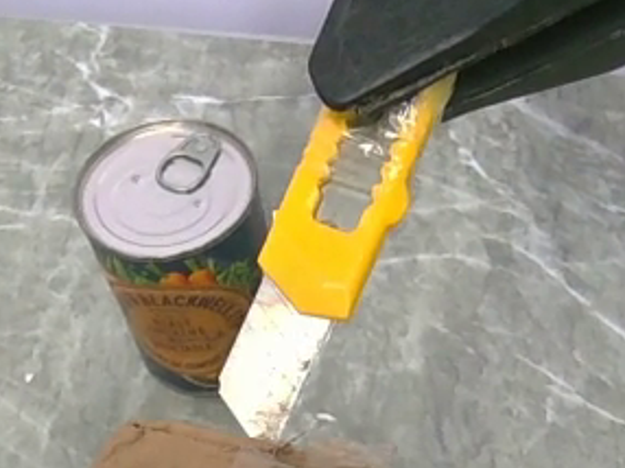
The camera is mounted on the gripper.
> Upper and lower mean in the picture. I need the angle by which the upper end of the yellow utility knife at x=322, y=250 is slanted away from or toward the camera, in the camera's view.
6° away from the camera.
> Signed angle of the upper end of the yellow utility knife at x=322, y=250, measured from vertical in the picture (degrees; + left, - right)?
-27
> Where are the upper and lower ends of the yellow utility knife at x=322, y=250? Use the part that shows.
x=418, y=59 and x=234, y=427
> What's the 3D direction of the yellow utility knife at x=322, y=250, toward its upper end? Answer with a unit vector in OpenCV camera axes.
x=0.45, y=-0.88, z=0.11
